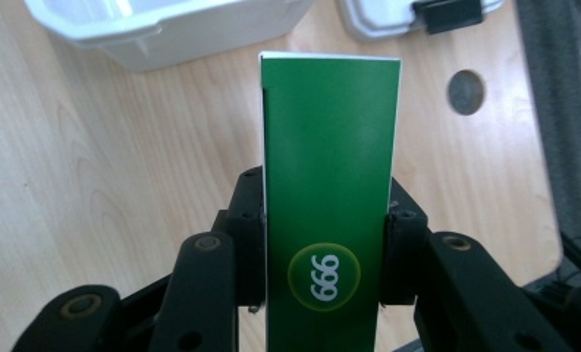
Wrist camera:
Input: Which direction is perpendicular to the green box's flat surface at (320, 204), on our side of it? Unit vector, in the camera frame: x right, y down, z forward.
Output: x=0.03, y=0.23, z=-0.97
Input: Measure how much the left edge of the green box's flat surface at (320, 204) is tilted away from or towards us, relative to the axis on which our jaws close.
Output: Towards by 1°.
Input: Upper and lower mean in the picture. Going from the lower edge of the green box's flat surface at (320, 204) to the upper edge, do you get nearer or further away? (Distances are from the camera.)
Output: Nearer.
